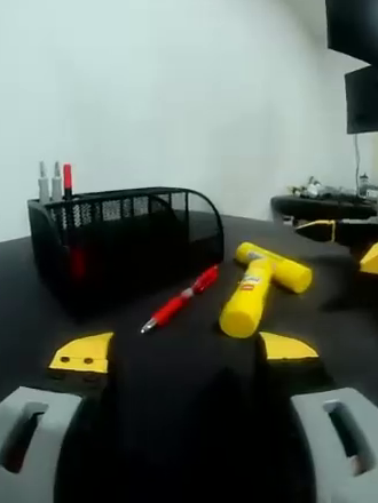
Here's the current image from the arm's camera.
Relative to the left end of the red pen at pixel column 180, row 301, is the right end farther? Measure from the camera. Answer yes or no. yes
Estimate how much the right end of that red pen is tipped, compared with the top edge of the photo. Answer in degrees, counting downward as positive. -39
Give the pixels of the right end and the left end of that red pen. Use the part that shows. column 219, row 268 and column 140, row 332
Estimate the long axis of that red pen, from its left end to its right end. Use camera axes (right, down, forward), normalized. [0.49, -0.28, 0.82]
